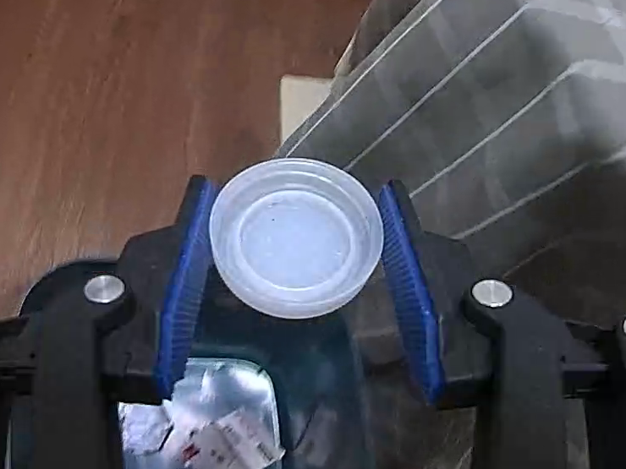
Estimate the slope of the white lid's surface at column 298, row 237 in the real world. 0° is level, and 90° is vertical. 3°
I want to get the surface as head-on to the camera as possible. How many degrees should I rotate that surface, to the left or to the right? turn it 9° to the left
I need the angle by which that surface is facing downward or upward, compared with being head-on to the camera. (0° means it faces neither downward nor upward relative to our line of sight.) 27° upward
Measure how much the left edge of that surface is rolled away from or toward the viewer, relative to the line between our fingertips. 7° toward the viewer
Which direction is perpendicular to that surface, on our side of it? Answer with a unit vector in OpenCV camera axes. x=0.16, y=-0.45, z=-0.88
